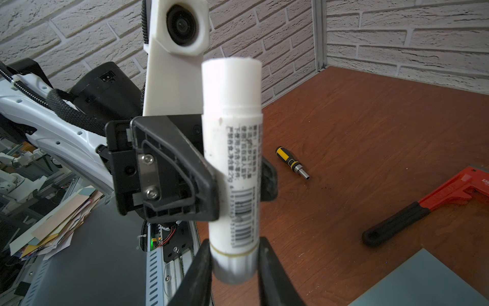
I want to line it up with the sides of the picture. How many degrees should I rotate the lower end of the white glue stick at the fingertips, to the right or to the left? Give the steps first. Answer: Ends: lower (238, 284); upper (231, 57)
Result: turn it left by 2 degrees
